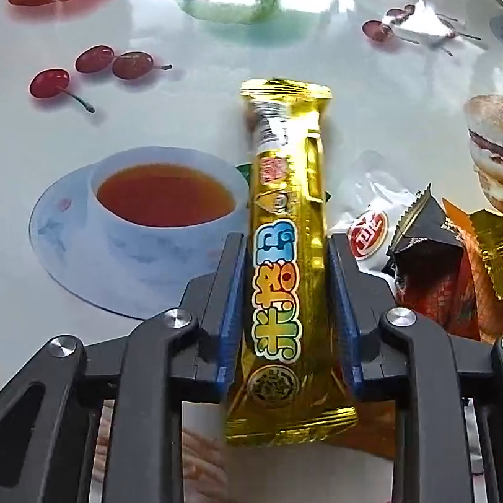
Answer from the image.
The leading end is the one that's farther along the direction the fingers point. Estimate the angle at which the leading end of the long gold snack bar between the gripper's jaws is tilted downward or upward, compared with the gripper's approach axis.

38° upward

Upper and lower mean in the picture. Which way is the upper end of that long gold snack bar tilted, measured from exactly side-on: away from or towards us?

away from us

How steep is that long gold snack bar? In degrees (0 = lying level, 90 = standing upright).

6°

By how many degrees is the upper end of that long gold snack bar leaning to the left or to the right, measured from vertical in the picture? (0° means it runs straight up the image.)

0°

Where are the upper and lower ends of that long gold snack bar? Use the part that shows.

(286, 79) and (286, 445)

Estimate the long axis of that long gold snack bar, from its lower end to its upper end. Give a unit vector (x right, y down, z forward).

x=0.04, y=-0.93, z=0.36

